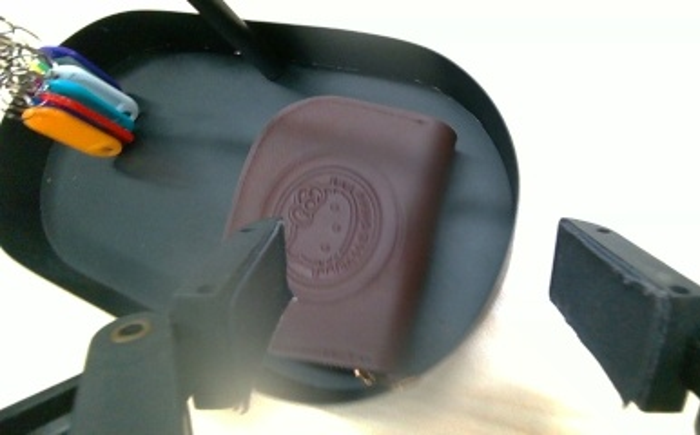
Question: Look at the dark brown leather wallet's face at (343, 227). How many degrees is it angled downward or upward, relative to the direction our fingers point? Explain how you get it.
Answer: Normal (right, down, forward): x=-0.32, y=-0.19, z=-0.93
Fingers: x=0.08, y=-0.31, z=0.95
Result: 29° up.

